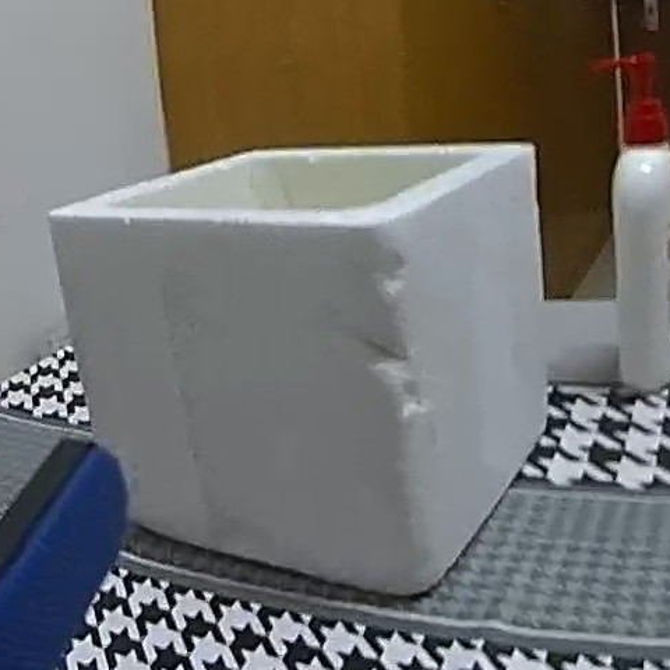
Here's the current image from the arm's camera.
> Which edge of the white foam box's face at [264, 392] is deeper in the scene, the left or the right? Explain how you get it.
Normal (right, down, forward): [-0.49, 0.35, -0.80]
Result: Left
